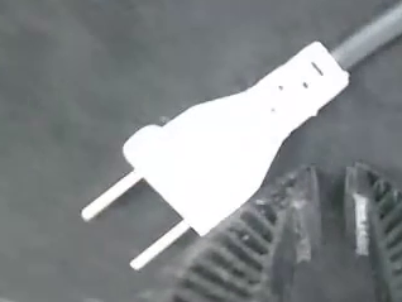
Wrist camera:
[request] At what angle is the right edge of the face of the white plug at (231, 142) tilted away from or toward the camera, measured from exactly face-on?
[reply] 2° toward.
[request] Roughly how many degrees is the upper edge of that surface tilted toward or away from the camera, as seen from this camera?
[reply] 19° toward.
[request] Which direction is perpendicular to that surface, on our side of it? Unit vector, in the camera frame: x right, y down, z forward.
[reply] (-0.07, 0.34, -0.94)
